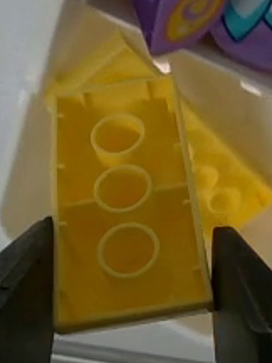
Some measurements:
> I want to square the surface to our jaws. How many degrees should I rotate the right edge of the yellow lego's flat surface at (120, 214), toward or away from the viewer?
Turn it 8° away from the viewer.
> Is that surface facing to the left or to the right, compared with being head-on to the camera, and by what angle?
13° to the left.
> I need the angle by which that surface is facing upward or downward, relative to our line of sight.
33° upward.
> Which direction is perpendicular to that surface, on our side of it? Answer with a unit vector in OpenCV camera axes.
x=-0.18, y=-0.57, z=-0.80
